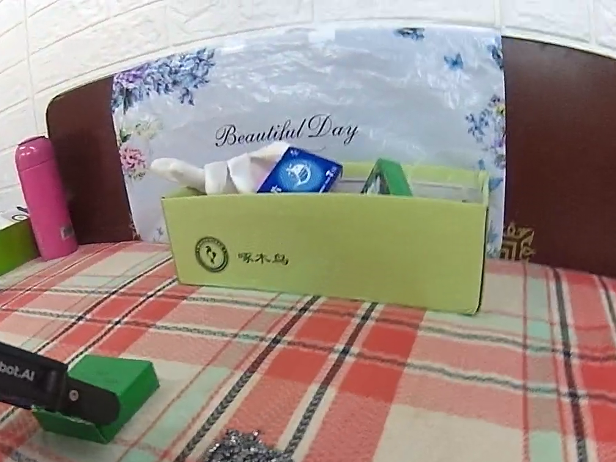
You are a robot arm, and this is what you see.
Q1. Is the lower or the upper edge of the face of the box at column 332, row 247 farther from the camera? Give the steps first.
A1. Normal (right, down, forward): (-0.37, 0.32, -0.87)
Result: lower

